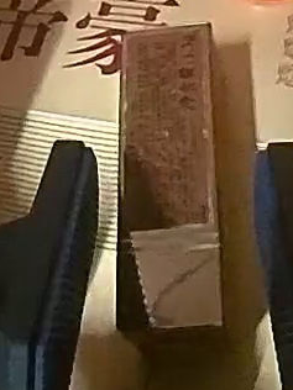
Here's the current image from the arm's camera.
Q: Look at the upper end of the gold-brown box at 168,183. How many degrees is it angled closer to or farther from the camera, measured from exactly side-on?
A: 26° farther from the camera
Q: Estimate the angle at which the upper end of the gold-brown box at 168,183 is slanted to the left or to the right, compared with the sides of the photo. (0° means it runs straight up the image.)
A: 2° to the left
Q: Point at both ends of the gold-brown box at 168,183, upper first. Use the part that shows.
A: 163,24 and 172,341
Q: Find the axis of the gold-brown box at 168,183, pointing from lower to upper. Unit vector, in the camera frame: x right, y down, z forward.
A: x=-0.01, y=-0.91, z=0.41
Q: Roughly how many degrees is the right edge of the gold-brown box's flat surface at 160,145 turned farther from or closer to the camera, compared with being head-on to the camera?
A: 9° closer to the camera
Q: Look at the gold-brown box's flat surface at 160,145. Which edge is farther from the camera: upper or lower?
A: the upper edge
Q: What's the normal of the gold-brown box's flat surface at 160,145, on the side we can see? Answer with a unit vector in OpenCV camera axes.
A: x=-0.15, y=-0.36, z=-0.92
